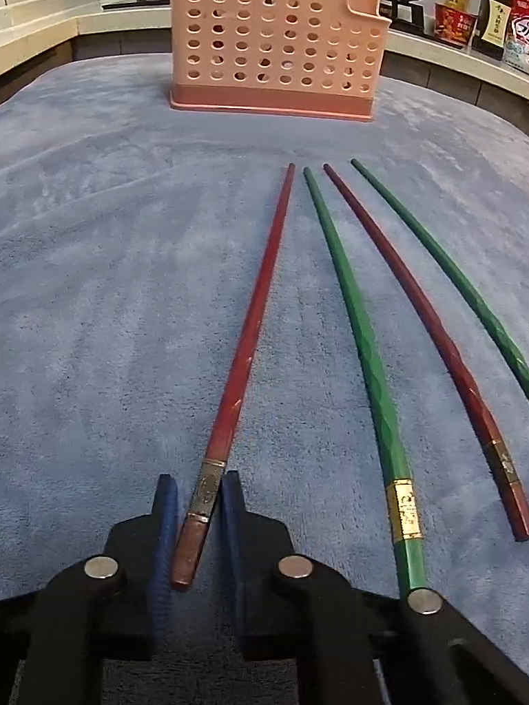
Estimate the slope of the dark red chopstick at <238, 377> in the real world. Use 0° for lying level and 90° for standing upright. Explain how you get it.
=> Ends: upper <292, 163>; lower <176, 589>
Axis, lower to upper (right, down, forward): [0.18, -0.76, 0.63]
Up: [0.14, -0.61, -0.78]
Result: 0°
